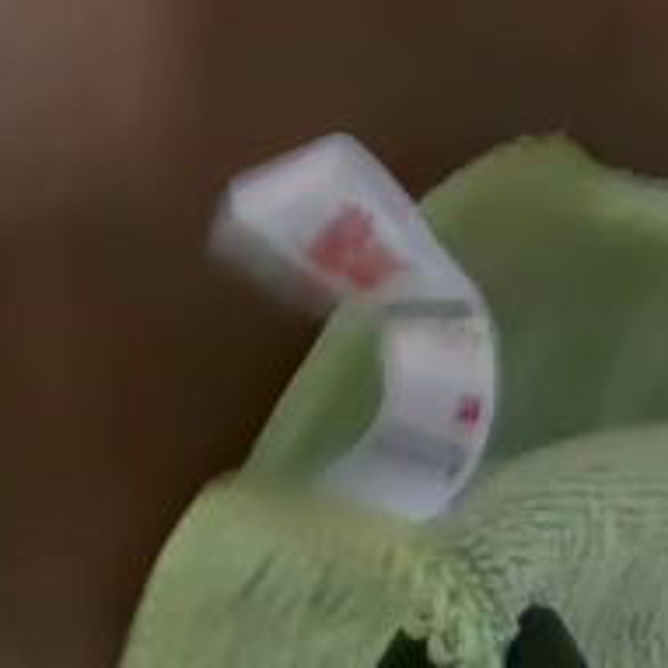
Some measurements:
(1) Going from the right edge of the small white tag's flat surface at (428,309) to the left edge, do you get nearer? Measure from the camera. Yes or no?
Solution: yes
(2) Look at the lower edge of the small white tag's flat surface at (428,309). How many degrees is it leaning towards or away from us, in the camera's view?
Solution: 8° away from us
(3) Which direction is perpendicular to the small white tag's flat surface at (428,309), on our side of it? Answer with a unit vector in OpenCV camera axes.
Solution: x=0.28, y=0.14, z=-0.95
